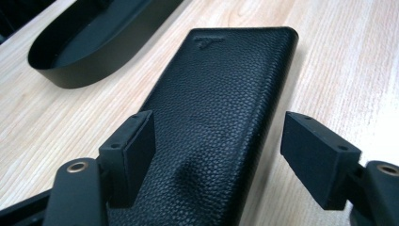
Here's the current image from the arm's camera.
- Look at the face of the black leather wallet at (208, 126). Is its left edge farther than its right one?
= Yes
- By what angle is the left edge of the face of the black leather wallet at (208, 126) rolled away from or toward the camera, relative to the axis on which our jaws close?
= Away from the camera by 19 degrees
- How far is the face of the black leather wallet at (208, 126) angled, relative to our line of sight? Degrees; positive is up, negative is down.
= 30
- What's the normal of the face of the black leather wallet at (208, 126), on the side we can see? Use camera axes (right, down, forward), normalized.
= (-0.33, -0.53, -0.78)
